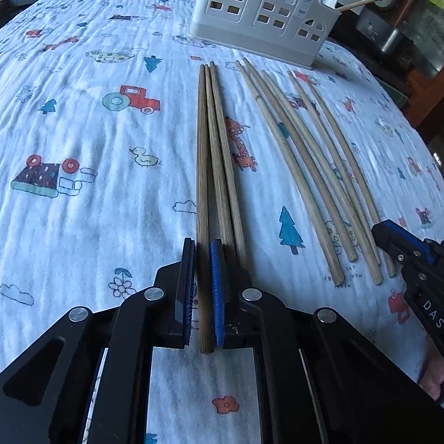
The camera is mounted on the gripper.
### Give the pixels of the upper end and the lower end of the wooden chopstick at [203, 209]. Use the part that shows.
[201, 64] and [204, 353]

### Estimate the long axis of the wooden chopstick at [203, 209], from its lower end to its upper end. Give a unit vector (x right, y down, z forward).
[-0.05, -0.91, 0.41]

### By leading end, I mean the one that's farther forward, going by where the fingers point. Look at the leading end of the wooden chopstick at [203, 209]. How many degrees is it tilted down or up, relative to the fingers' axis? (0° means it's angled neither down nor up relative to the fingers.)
42 degrees up.

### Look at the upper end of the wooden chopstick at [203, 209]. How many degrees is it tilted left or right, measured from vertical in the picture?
1 degree left.

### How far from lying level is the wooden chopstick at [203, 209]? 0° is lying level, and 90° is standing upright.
1 degree.

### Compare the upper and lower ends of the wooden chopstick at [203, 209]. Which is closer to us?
Lower.

